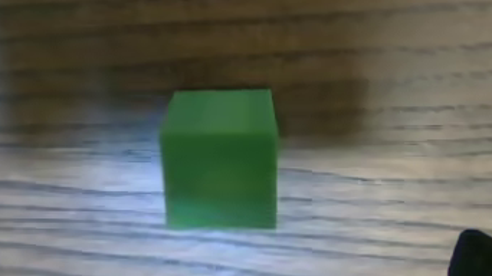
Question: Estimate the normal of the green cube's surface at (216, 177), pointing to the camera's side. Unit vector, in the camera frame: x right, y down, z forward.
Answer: (0.03, 0.33, -0.94)

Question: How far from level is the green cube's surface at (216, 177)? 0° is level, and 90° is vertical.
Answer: 2°

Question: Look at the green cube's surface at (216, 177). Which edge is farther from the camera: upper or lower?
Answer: the lower edge

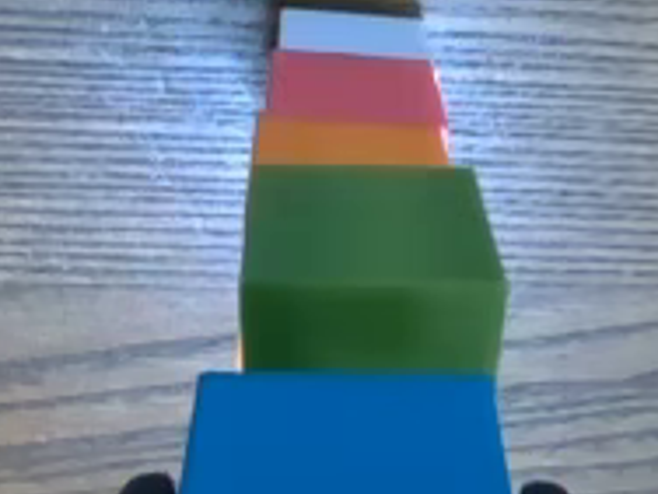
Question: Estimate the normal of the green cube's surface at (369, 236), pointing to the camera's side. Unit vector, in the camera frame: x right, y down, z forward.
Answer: (-0.01, -0.85, -0.53)

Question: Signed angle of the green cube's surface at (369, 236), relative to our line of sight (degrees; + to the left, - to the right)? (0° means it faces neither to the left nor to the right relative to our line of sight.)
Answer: -1

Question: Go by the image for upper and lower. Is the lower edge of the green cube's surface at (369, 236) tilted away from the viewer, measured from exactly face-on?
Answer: nope

